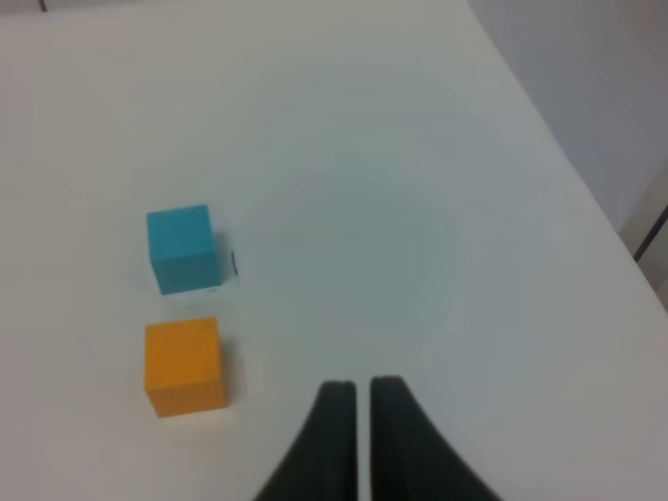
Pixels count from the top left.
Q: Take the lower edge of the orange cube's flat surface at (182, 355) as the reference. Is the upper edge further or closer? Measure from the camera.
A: further
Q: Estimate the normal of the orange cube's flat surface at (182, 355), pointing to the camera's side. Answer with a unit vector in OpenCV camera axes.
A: (0.03, -0.61, -0.79)
